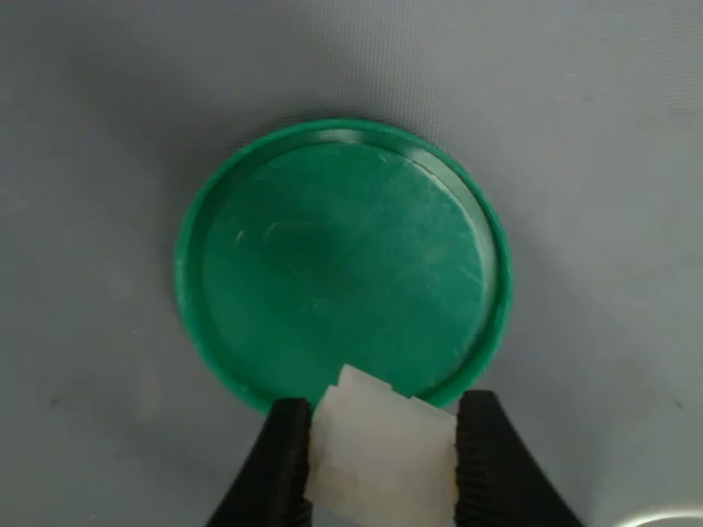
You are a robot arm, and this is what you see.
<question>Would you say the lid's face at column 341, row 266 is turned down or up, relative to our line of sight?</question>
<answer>Down.</answer>
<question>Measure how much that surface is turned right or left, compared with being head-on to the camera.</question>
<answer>5 degrees left.</answer>
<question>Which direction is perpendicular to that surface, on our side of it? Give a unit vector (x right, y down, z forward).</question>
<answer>[-0.07, 0.37, -0.92]</answer>
